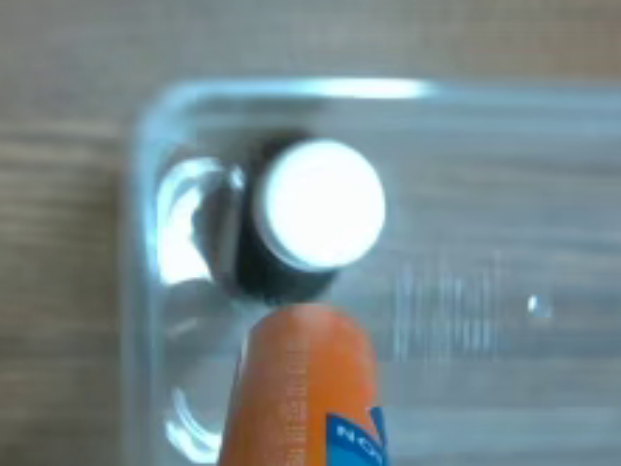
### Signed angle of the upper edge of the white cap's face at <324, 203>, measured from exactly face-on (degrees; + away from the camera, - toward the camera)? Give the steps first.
Normal (right, down, forward): (0.17, 0.04, -0.98)
Result: 0

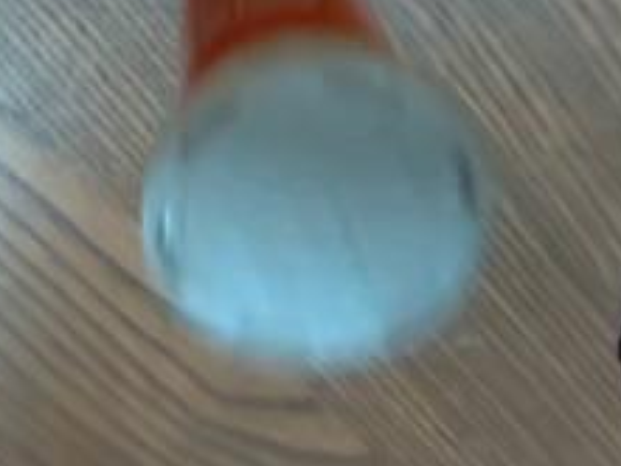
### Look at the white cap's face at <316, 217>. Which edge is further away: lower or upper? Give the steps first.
Normal (right, down, forward): (0.17, 0.53, -0.83)
Result: Lower.

